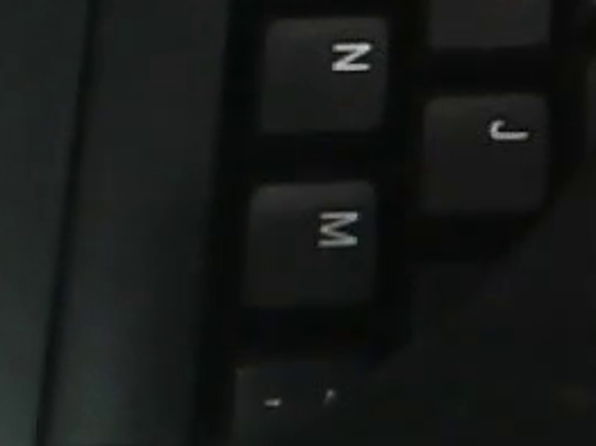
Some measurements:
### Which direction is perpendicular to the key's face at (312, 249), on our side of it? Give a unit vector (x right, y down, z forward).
[-0.27, -0.03, -0.96]

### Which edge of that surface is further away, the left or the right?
Left.

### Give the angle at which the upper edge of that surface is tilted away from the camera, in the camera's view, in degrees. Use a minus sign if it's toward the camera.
1

